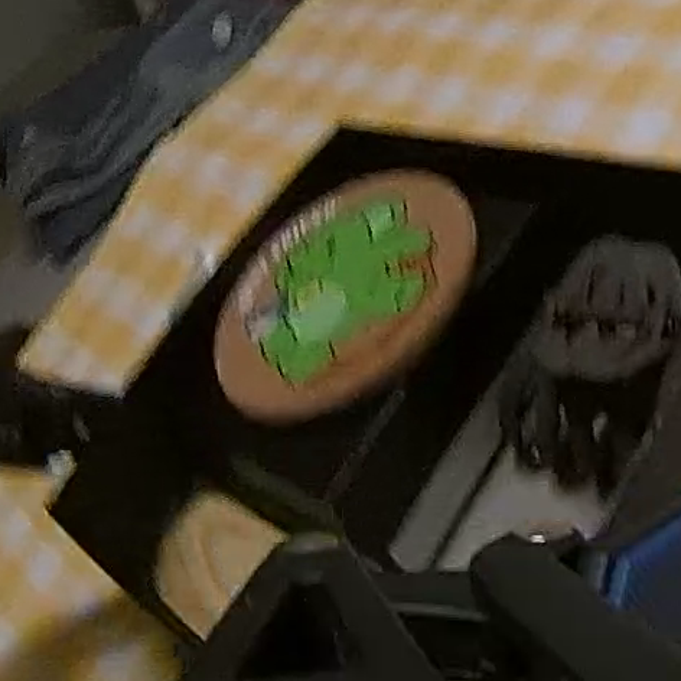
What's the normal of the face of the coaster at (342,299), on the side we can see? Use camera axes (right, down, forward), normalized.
(-0.51, -0.65, -0.56)
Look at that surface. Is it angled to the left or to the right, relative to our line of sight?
left
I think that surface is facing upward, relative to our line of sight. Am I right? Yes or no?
yes
